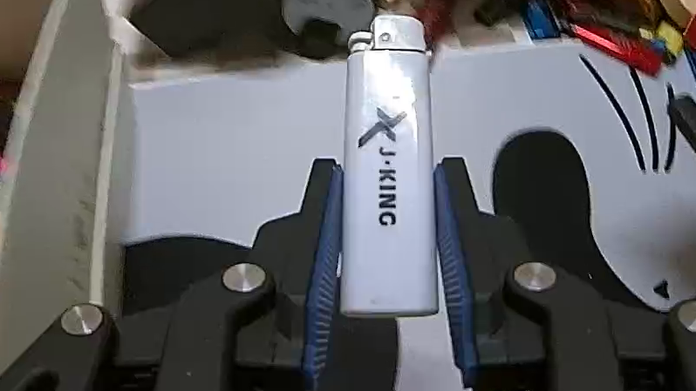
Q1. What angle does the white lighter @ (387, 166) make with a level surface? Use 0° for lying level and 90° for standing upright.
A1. 8°

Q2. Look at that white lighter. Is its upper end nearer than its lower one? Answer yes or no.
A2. No

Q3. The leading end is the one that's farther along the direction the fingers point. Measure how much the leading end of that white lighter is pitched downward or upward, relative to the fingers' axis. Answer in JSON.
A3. {"direction": "up", "degrees": 38}

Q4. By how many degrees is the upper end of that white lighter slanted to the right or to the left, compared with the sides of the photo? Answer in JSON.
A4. {"direction": "none", "degrees": 0}

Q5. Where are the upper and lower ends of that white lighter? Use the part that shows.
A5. (387, 15) and (387, 316)

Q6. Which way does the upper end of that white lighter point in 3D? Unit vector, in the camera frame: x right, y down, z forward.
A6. [0.03, -0.94, 0.34]

